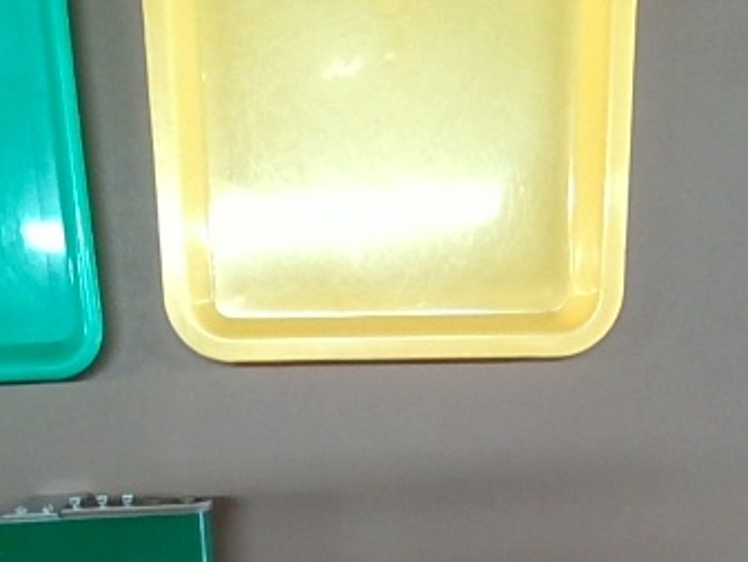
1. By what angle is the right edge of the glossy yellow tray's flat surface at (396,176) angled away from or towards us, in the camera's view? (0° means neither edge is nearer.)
3° away
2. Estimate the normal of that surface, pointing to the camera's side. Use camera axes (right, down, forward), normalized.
[0.03, -0.05, -1.00]
